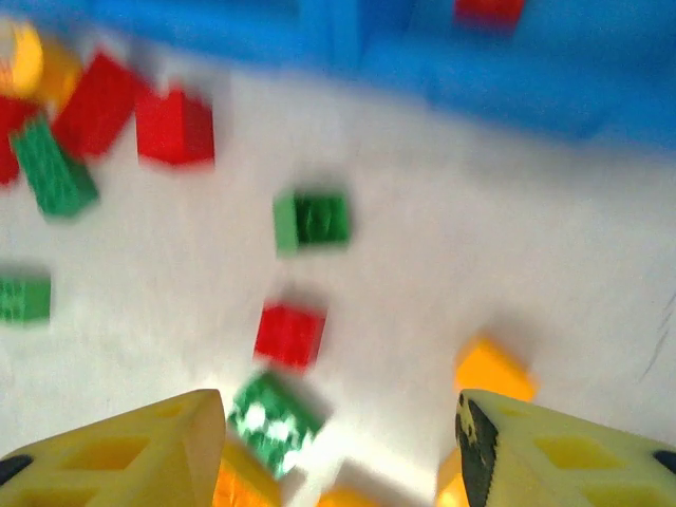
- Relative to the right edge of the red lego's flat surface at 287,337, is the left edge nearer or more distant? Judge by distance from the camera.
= More distant
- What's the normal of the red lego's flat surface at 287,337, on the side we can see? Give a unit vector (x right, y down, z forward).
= x=-0.23, y=-0.06, z=-0.97
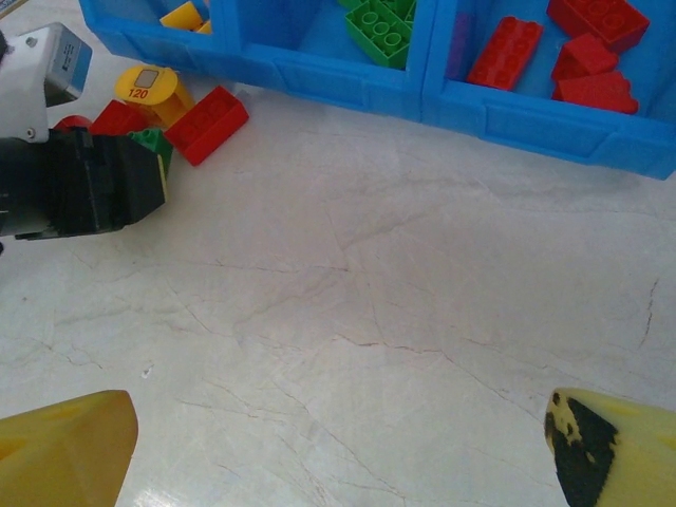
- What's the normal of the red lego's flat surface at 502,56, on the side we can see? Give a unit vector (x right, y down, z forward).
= x=-0.10, y=-0.28, z=-0.96
